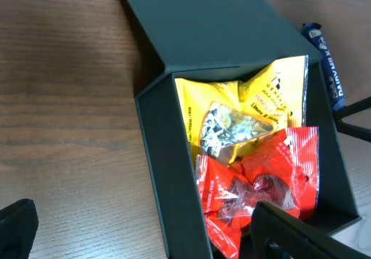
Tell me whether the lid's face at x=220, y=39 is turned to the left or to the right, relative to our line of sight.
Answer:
Right
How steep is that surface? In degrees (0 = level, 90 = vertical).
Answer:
27°
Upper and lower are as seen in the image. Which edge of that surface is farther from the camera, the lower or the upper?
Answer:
Upper
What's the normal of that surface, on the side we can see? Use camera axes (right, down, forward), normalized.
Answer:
[0.35, -0.57, -0.75]
